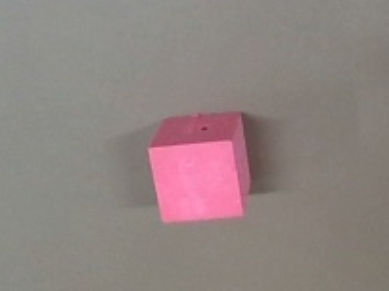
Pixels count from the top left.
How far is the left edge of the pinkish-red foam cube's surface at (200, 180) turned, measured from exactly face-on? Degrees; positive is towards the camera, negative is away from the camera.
-10

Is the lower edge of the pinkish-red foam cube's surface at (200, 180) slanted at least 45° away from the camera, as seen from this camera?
Nope

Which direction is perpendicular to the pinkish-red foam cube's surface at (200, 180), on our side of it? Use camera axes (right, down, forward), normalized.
(-0.17, 0.38, -0.91)

